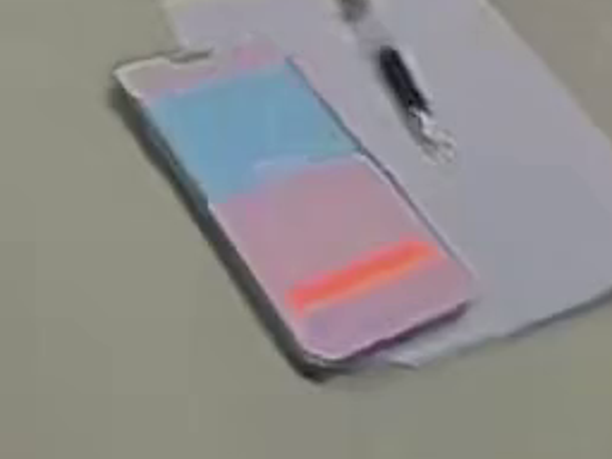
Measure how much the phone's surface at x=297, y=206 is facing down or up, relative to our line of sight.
up by 47 deg

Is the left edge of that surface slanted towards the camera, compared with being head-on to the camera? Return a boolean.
true

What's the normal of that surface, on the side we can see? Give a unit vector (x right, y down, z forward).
(0.29, -0.69, -0.66)

